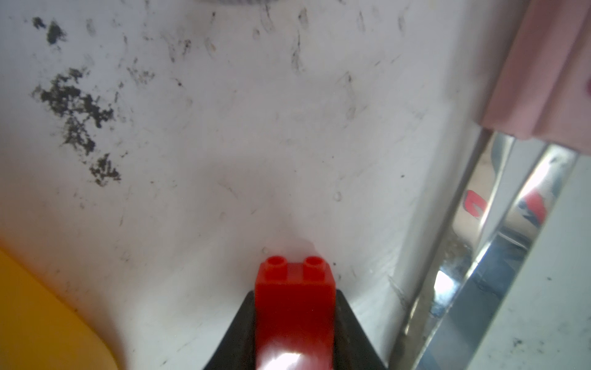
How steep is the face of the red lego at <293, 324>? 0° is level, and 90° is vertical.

9 deg

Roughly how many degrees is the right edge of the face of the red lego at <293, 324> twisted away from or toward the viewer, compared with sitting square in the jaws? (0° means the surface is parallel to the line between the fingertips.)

Away from the viewer by 2 deg

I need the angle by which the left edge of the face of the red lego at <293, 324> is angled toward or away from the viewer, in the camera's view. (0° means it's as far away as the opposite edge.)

Toward the viewer by 2 deg

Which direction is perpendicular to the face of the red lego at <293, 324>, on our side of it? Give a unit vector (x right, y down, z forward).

(0.05, -0.02, -1.00)

